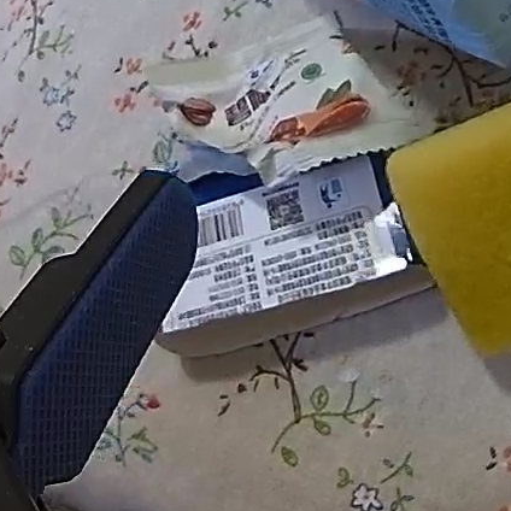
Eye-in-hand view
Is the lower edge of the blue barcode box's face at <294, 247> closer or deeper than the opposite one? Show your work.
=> Normal (right, down, forward): x=-0.42, y=-0.31, z=-0.85
Result: closer
